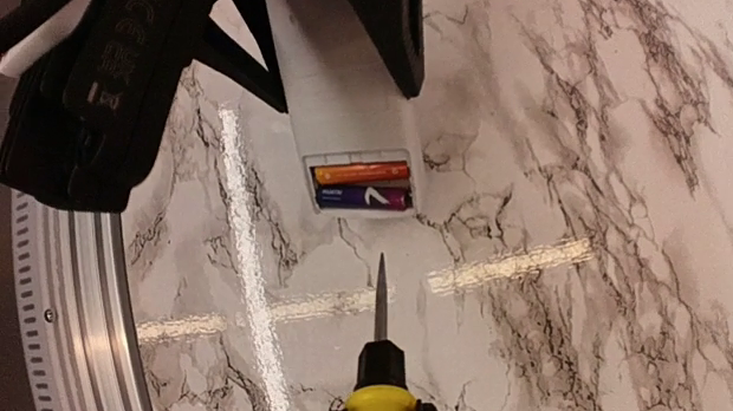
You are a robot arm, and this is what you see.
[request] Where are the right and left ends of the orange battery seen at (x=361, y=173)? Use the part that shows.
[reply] (x=408, y=169) and (x=315, y=177)
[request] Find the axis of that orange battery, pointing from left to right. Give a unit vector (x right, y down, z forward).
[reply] x=0.94, y=-0.05, z=-0.34
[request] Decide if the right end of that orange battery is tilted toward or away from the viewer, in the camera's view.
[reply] Toward.
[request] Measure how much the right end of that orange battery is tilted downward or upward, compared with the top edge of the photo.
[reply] Up by 5 degrees.
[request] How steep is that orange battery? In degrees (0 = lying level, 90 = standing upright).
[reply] 14 degrees.
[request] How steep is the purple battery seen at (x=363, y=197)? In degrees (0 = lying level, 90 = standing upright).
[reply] 16 degrees.
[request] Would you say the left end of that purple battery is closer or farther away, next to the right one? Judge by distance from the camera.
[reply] Farther away.
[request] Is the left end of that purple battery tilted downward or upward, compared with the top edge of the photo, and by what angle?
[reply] Up by 3 degrees.
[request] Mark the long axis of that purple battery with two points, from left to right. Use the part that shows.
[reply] (x=316, y=195) and (x=411, y=200)
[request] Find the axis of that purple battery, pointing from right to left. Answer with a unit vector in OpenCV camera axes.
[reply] x=-0.92, y=-0.05, z=0.39
